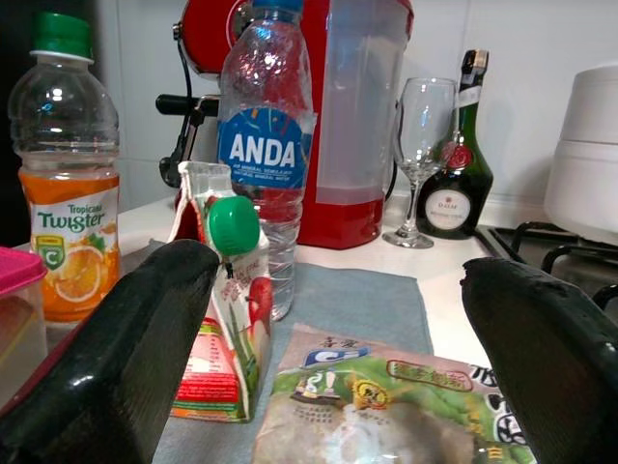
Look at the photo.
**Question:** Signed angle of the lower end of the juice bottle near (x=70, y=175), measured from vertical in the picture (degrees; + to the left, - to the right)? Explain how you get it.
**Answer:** Ends: lower (x=86, y=319); upper (x=51, y=13)
Result: -7

